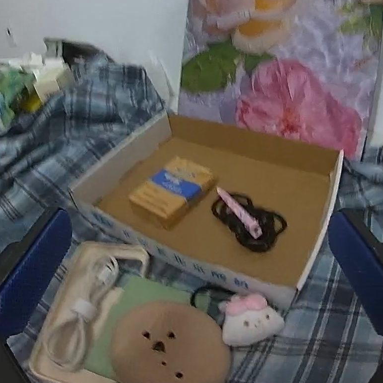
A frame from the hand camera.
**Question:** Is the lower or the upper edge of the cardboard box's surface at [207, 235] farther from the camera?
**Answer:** the upper edge

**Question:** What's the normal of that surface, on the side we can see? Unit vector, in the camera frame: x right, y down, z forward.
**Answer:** x=-0.09, y=-0.73, z=-0.68

